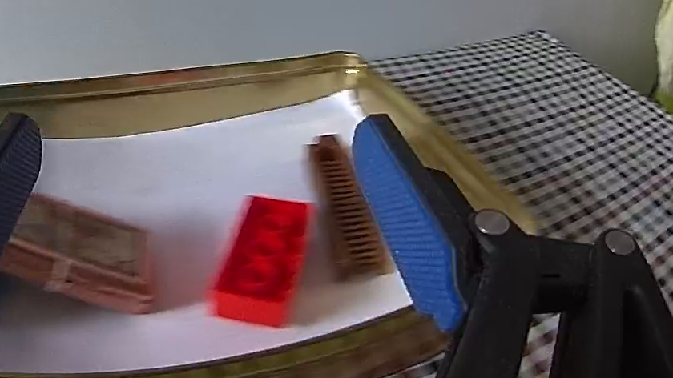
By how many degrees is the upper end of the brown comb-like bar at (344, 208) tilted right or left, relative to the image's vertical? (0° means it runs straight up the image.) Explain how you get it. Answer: Ends: upper (322, 135); lower (363, 282)
Result: left by 16 deg
